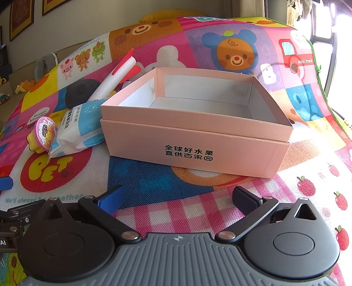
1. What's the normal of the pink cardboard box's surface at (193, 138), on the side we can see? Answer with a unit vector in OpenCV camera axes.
x=-0.22, y=0.57, z=-0.79
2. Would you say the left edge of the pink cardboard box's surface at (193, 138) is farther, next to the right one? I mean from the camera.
Yes
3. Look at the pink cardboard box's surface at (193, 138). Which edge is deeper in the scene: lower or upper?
The lower edge
